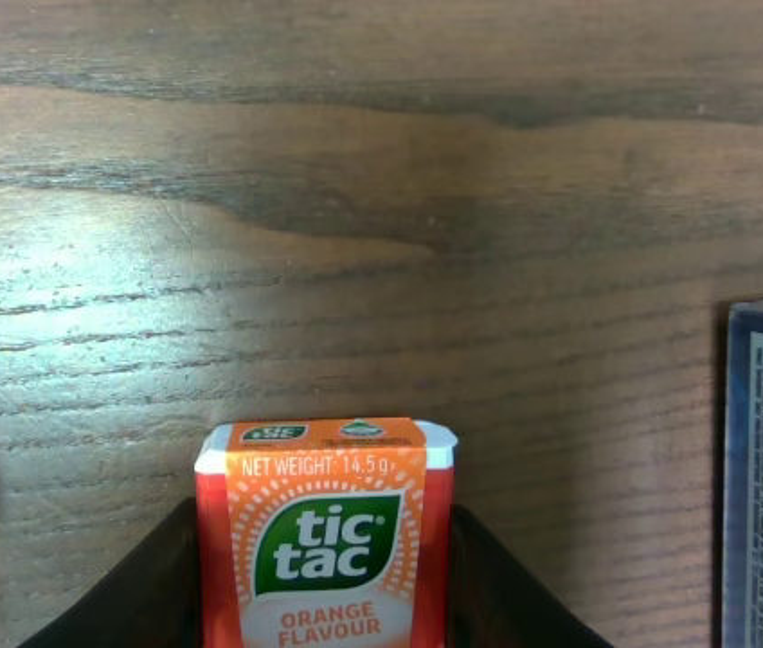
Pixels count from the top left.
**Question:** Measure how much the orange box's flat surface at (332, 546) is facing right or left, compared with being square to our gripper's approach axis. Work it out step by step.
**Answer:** Normal (right, down, forward): [0.19, 0.06, -0.98]
Fingers: [-0.04, -0.45, 0.89]
Result: Right by 9 degrees.

